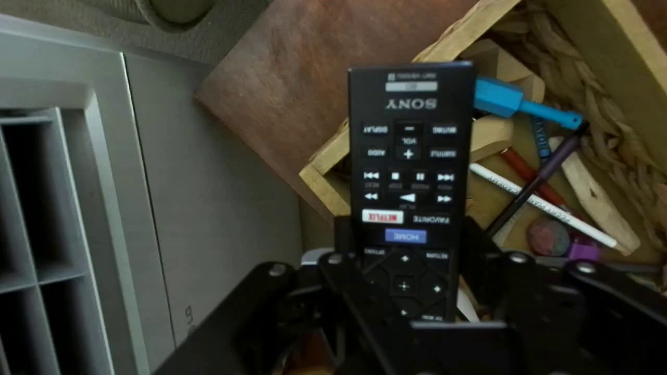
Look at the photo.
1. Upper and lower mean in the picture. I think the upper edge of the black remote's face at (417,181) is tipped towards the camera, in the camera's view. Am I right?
yep
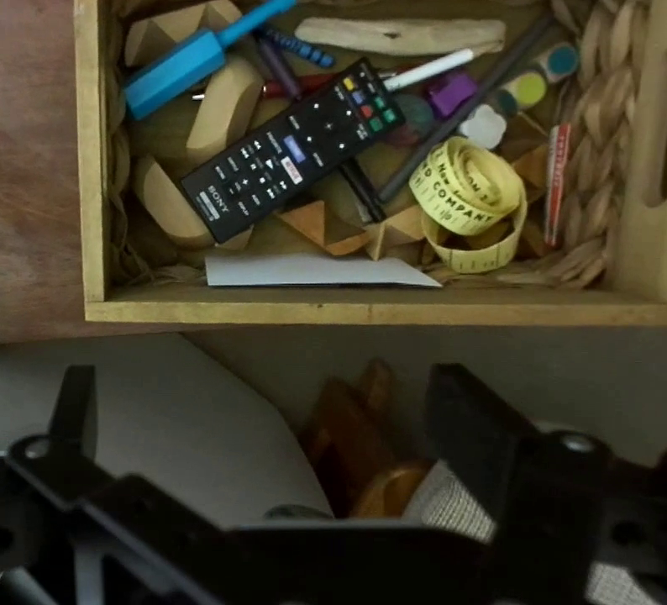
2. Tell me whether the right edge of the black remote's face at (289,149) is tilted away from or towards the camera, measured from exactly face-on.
away
